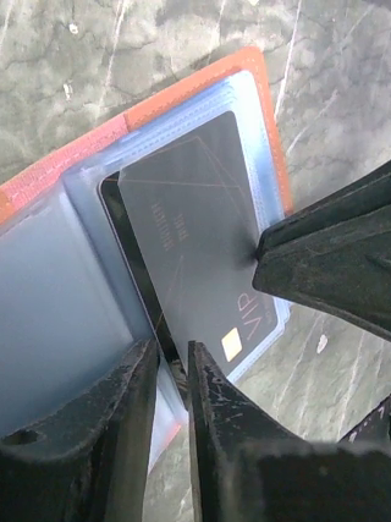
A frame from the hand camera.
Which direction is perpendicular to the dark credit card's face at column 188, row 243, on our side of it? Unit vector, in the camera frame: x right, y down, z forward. (0.70, 0.14, -0.70)
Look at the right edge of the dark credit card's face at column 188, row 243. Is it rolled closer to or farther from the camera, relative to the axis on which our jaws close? Farther.
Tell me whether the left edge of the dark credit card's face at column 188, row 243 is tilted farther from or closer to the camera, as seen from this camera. Closer.
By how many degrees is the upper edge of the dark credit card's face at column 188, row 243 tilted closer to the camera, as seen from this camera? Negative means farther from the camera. 9
